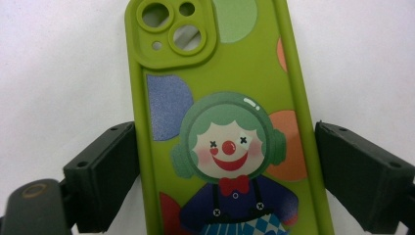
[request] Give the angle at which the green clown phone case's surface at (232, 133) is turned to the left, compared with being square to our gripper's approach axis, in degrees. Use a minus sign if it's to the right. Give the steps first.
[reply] Normal (right, down, forward): [-0.02, -0.13, -0.99]
Fingers: [0.00, -0.30, 0.95]
Result: 1
